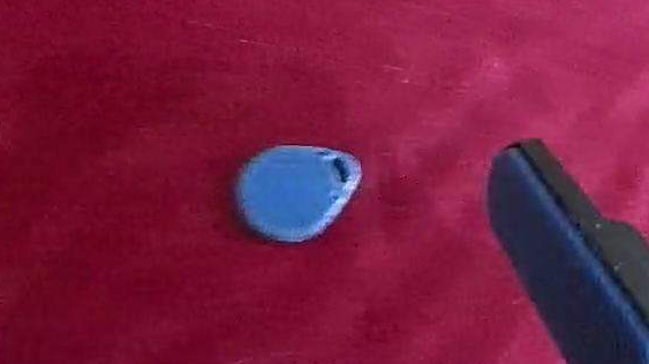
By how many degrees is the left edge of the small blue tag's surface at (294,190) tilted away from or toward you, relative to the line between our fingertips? 1° away.
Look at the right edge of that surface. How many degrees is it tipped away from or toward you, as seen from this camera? 6° away.
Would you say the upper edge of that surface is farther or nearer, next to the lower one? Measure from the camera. Farther.
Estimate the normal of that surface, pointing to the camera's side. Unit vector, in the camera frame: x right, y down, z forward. x=0.14, y=-0.29, z=-0.95
